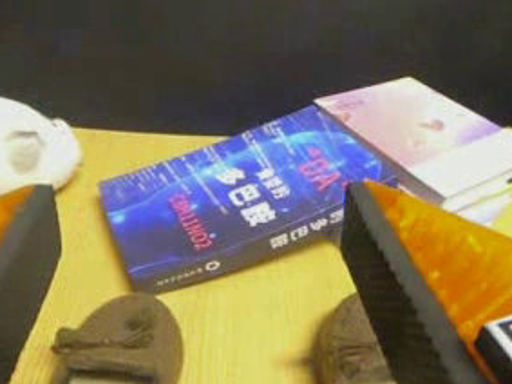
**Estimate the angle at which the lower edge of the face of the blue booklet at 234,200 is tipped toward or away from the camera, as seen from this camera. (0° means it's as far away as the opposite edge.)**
Toward the camera by 42 degrees.

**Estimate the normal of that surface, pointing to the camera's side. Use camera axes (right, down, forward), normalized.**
(-0.17, -0.67, -0.72)

